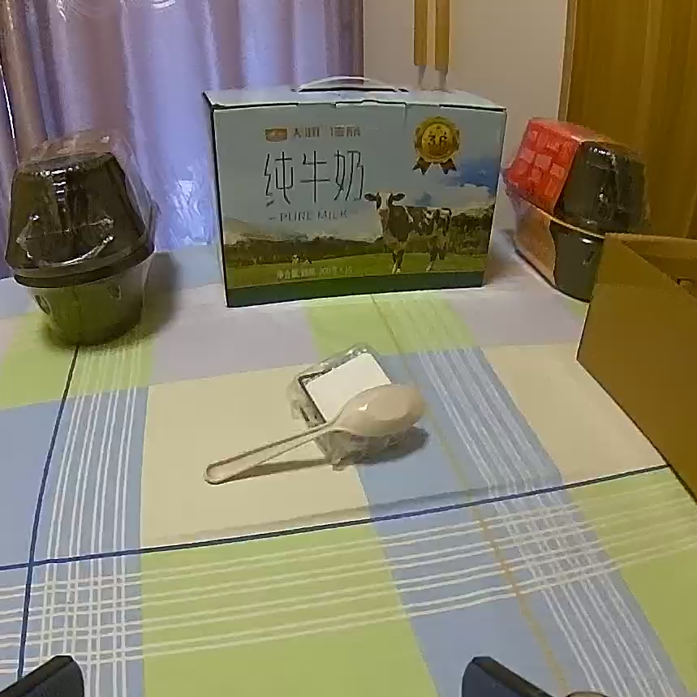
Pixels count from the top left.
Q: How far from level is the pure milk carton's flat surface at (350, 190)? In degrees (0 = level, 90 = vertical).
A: 89 degrees
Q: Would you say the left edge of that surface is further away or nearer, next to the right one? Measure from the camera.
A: Nearer
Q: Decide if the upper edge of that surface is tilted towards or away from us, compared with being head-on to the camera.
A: Towards us
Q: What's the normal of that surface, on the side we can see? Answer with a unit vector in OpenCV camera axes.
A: x=0.27, y=0.52, z=-0.81
